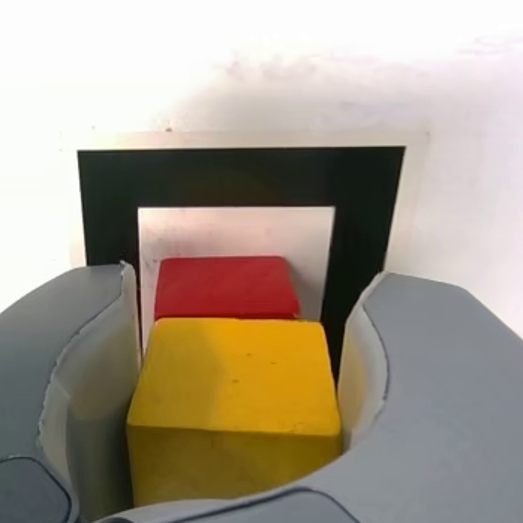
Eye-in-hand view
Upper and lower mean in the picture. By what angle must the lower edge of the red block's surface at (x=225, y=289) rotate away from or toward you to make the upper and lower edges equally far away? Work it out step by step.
Normal (right, down, forward): x=0.01, y=-0.92, z=-0.39
Result: Turn it away from me by 64 degrees
